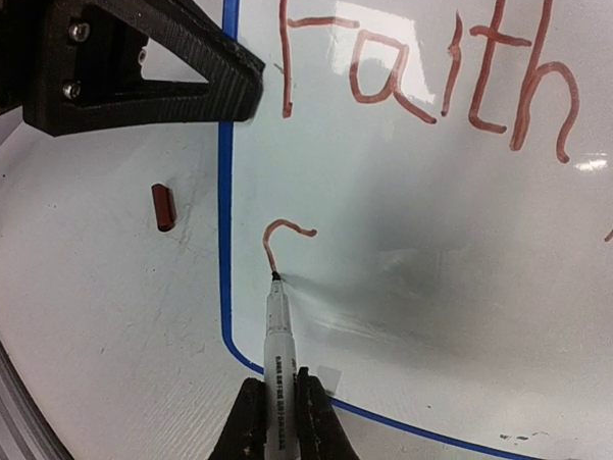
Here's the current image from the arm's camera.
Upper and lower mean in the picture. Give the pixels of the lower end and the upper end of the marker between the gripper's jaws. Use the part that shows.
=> (283, 459) and (276, 272)
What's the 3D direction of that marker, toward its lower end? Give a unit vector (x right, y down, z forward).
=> (0.10, 0.46, -0.88)
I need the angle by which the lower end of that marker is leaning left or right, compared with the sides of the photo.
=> 2 degrees right
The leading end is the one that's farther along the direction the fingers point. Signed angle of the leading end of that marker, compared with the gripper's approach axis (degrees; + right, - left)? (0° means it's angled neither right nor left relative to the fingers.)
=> -1
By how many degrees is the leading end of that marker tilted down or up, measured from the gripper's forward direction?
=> 1 degree down
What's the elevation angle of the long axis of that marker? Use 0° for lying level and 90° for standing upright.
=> 34 degrees
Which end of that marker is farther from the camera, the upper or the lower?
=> upper
